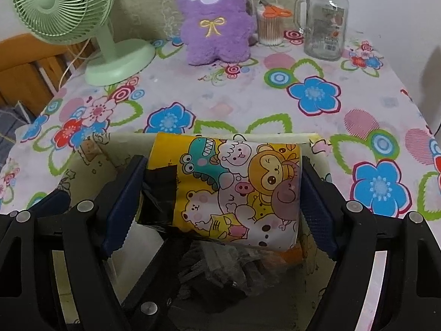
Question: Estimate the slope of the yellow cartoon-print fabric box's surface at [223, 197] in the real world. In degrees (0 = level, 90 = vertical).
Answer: 20 degrees

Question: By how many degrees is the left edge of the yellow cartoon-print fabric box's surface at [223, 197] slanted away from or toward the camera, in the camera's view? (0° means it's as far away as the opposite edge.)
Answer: away from the camera by 11 degrees

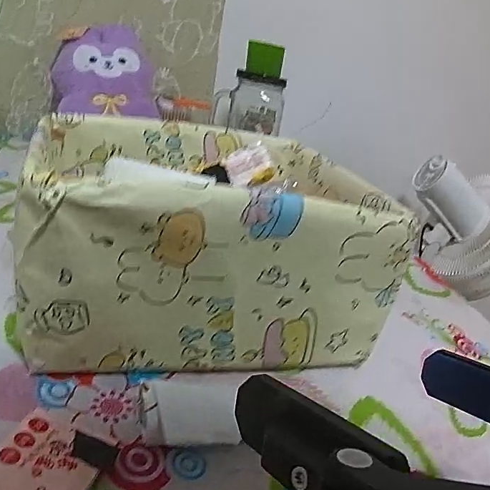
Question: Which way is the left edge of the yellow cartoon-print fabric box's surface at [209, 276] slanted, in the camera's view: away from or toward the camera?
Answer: toward the camera

